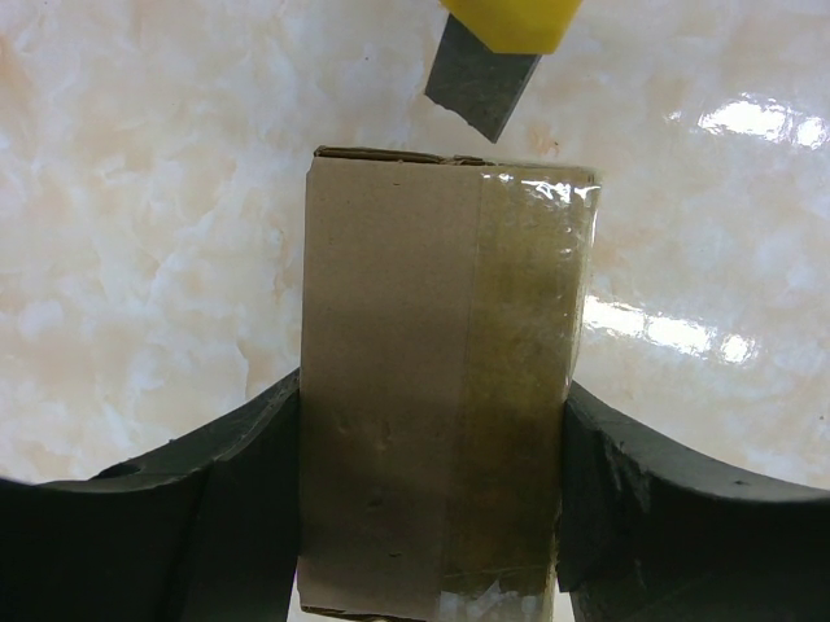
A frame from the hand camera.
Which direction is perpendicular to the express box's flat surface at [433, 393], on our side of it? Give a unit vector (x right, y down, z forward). x=-0.12, y=0.16, z=-0.98
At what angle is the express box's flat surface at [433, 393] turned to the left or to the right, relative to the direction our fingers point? left by 6°
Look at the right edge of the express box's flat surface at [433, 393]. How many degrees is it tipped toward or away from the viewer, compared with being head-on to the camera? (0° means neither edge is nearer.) toward by 5°
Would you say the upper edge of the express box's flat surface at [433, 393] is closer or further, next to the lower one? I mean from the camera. closer
